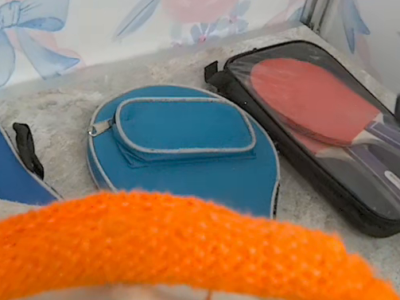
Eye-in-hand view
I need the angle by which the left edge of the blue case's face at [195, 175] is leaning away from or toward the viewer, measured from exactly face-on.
11 degrees toward the viewer.
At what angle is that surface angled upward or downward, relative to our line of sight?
36 degrees upward.
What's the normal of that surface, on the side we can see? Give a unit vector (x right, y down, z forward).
x=0.15, y=-0.61, z=-0.77
